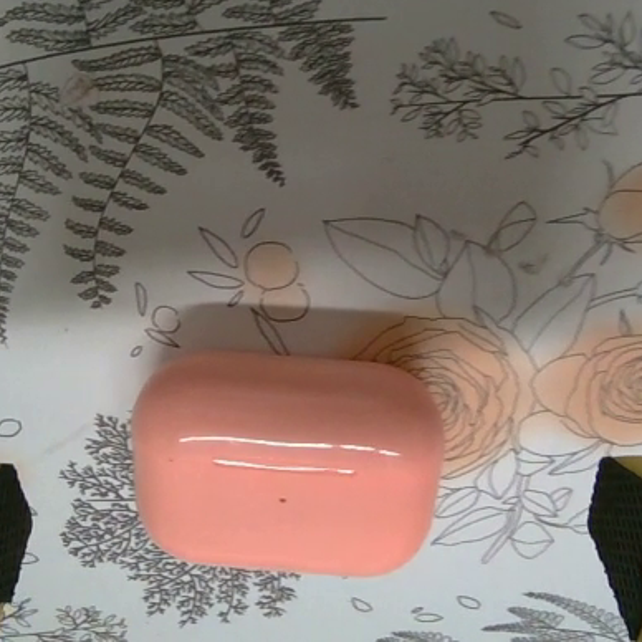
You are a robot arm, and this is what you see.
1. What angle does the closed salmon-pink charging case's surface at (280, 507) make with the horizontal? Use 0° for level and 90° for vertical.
1°
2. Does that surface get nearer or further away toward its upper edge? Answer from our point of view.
nearer
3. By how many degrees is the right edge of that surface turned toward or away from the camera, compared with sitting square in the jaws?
3° toward
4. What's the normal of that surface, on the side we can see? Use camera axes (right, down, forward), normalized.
x=-0.03, y=0.41, z=-0.91
